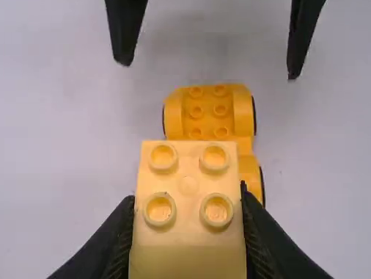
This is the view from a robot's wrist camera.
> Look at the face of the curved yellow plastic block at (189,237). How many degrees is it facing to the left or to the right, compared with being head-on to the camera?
0°
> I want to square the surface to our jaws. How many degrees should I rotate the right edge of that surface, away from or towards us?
0°
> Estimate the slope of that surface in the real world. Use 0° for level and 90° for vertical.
10°
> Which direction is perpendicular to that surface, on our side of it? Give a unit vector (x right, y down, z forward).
(-0.01, -0.35, -0.94)
